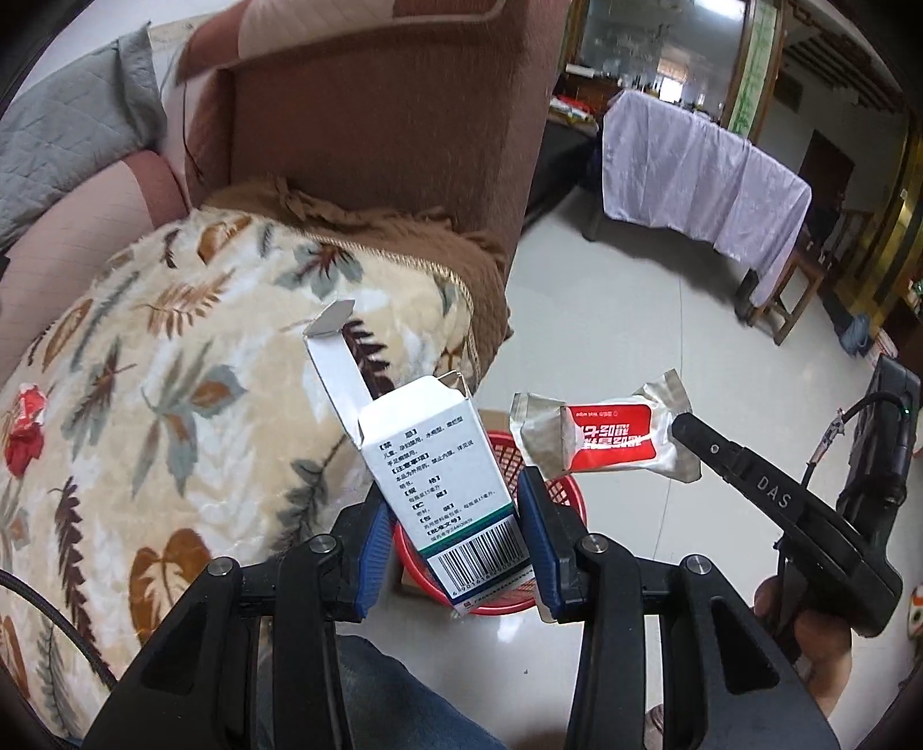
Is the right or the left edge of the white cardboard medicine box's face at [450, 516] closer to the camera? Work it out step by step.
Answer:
Normal (right, down, forward): (0.23, 0.02, -0.97)
Result: The left edge
